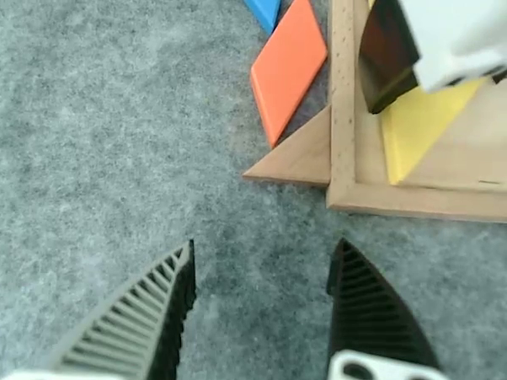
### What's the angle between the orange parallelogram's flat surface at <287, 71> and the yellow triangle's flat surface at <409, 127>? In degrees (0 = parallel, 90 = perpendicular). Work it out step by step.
Normal (right, down, forward): (0.04, -0.18, -0.98)
Other normal: (-0.97, 0.08, -0.24)
Result: 80°

